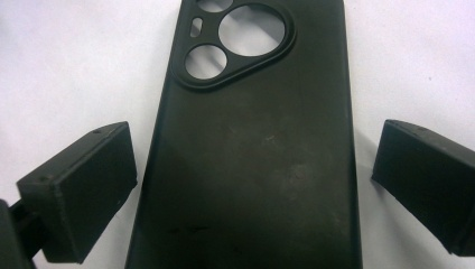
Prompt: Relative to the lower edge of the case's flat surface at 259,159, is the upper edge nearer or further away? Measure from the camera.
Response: Further away.

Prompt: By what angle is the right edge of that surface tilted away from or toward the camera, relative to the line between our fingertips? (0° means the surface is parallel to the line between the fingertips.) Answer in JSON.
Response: {"direction": "toward", "degrees": 3}

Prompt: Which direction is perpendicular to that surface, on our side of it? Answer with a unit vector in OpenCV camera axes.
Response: (-0.04, -0.35, -0.94)

